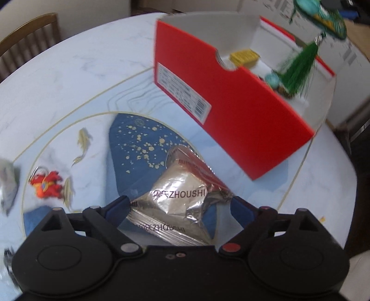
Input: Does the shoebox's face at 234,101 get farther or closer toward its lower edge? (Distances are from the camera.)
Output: farther
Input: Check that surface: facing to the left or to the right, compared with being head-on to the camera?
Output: left
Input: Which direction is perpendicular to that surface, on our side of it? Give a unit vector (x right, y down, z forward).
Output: (-0.74, 0.53, -0.41)
